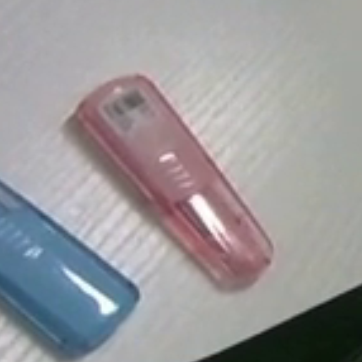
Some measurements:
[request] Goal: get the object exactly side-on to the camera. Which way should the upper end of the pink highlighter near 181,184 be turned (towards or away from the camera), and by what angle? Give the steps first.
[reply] Ends: upper 103,84; lower 256,279
Axis, lower to upper (right, down, forward): (-0.57, -0.82, 0.02)
Result: turn it 1 degree towards the camera
